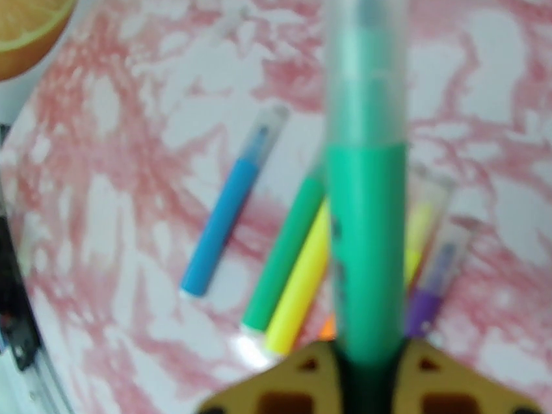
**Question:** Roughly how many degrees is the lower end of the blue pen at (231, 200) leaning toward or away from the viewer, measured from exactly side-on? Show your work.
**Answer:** Ends: lower (188, 295); upper (280, 106)
Axis, upper to lower (right, down, forward): x=-0.44, y=0.90, z=-0.07
Result: 2° toward

